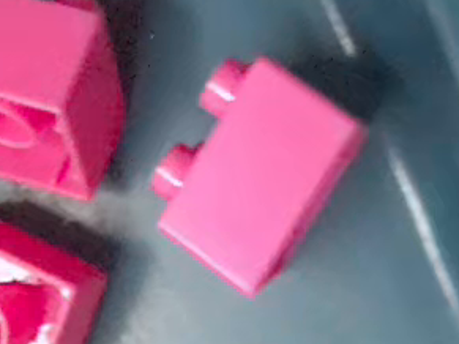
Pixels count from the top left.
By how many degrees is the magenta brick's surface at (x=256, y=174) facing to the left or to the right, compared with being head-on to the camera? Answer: 10 degrees left
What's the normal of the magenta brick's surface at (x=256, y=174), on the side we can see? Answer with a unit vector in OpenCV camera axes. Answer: [-0.20, 0.02, -0.98]
